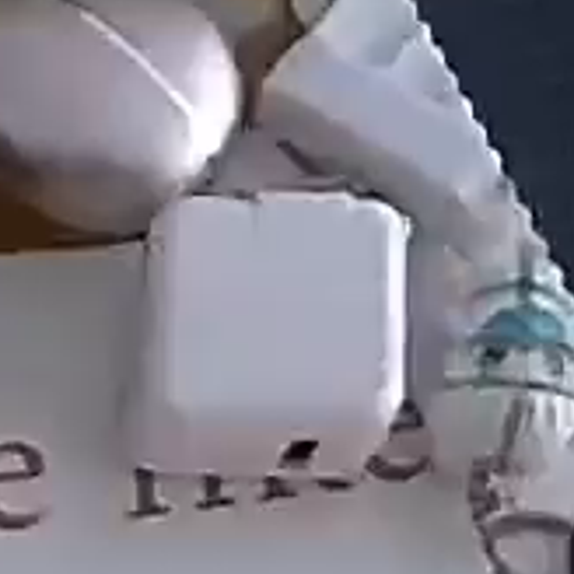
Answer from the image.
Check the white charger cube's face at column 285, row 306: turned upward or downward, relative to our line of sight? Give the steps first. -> Normal (right, down, forward): (0.14, -0.44, -0.89)
Result: Up.
